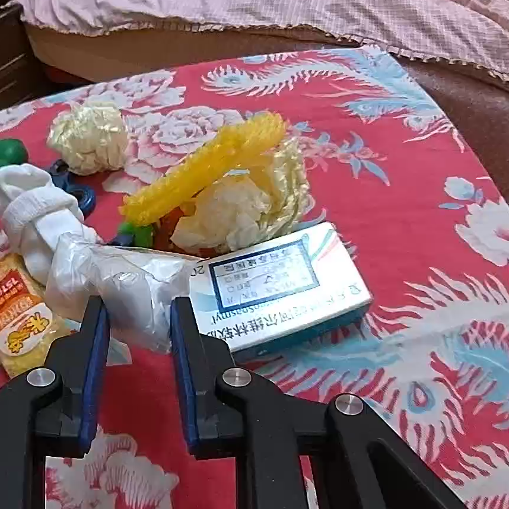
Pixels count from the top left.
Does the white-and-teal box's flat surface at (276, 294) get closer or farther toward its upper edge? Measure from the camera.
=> farther
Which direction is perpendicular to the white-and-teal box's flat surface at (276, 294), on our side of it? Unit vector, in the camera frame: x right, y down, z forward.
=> [-0.03, -0.56, -0.83]
